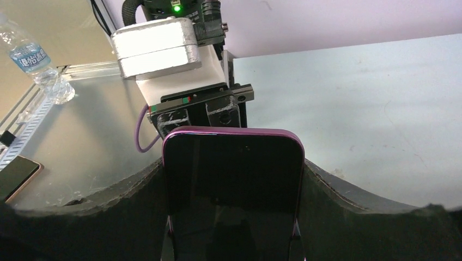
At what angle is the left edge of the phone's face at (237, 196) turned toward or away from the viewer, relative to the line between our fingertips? 2° away from the viewer
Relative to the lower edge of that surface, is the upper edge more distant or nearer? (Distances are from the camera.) nearer
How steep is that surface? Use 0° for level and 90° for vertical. 61°
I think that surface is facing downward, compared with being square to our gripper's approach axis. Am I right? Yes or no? no
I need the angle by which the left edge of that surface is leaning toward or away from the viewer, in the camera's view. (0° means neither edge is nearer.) 1° away from the viewer
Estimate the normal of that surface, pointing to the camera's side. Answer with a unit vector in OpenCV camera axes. (-0.04, 0.34, -0.94)
